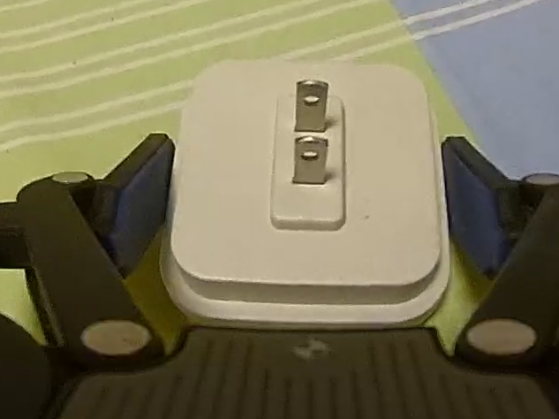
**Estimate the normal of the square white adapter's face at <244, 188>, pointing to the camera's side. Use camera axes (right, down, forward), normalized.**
x=-0.02, y=-0.40, z=-0.91

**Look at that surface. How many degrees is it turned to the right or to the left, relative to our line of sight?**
left by 4°

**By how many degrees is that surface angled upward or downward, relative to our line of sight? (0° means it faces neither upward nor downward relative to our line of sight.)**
up by 26°

